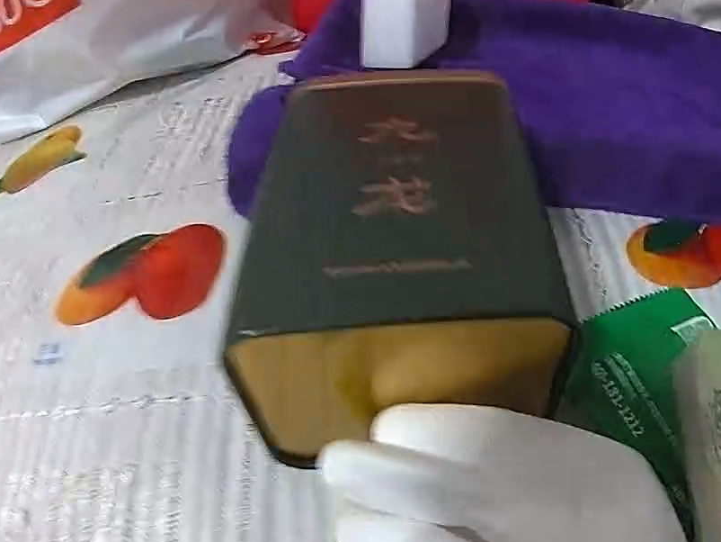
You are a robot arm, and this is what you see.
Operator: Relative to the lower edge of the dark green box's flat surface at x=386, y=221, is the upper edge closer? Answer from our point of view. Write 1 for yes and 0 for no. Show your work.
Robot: Normal (right, down, forward): [-0.11, -0.70, -0.70]
Result: 0
